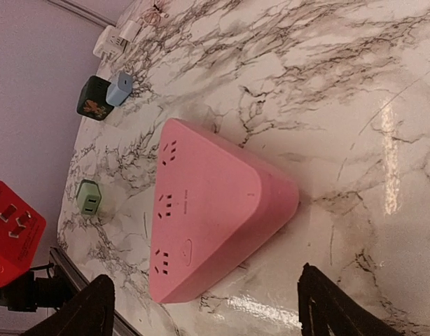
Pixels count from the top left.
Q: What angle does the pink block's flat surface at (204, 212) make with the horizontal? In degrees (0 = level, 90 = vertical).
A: 11 degrees
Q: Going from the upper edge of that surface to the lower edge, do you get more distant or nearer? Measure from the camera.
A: Nearer
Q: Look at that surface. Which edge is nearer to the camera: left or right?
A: The right edge
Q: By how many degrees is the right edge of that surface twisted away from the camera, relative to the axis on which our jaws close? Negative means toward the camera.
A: -55
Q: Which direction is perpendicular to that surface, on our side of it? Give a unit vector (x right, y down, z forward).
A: (-0.79, -0.20, -0.58)
